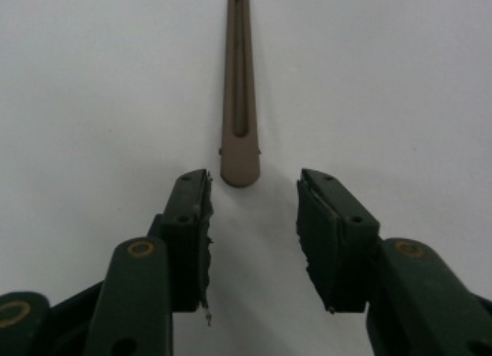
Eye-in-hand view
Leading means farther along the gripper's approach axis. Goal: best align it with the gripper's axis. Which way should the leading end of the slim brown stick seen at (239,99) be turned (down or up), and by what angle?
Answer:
Turn it down by 60 degrees.
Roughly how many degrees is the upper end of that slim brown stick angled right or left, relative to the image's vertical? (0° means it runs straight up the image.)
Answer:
Left by 1 degree.
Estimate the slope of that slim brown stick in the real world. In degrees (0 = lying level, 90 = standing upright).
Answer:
9 degrees.
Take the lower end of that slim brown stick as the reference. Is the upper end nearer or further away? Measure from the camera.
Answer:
Further away.
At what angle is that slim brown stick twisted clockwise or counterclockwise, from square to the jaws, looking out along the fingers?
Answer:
0 degrees.
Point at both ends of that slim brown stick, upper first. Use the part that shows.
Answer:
(238,0) and (239,187)
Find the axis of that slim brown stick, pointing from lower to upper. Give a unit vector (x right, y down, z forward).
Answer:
[-0.01, -0.98, 0.20]
